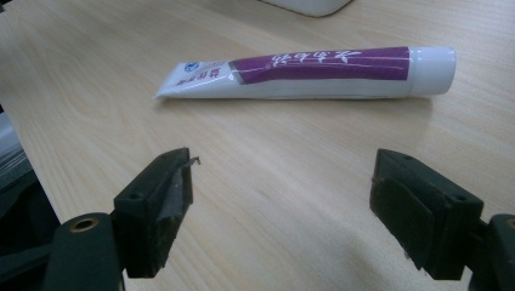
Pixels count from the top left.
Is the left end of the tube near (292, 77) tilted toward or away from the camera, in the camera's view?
away
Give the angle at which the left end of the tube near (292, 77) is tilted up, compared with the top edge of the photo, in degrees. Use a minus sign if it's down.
-2
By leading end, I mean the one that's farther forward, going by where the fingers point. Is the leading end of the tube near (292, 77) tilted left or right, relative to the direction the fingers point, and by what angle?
left by 71 deg
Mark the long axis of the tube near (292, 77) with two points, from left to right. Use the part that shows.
(152, 83) and (454, 71)
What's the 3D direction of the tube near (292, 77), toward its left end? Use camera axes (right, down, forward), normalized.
x=-0.95, y=-0.04, z=0.32
